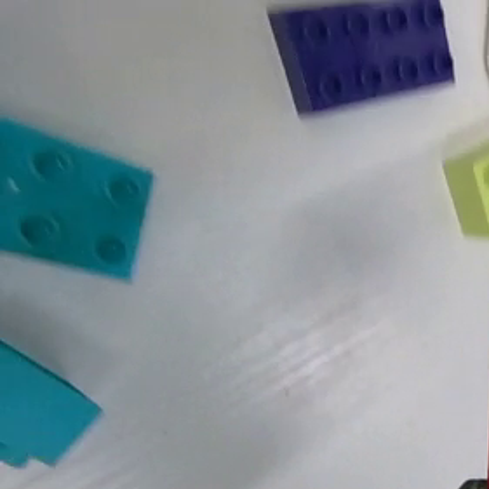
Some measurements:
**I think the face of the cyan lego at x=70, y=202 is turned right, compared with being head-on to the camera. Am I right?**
yes

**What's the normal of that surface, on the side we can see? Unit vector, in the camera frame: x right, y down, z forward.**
[0.45, 0.07, -0.89]

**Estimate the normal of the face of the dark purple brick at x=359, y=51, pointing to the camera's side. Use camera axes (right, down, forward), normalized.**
[0.39, 0.08, -0.92]

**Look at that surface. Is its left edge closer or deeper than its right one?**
closer

